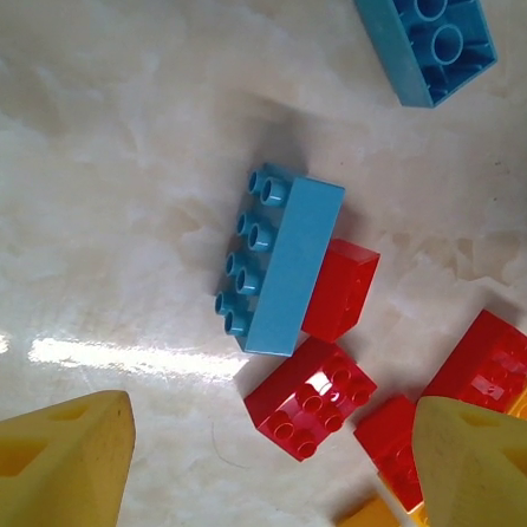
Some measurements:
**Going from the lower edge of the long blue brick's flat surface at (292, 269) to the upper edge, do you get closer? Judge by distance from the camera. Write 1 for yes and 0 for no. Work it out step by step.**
Normal (right, down, forward): (0.28, 0.33, -0.90)
Result: 1

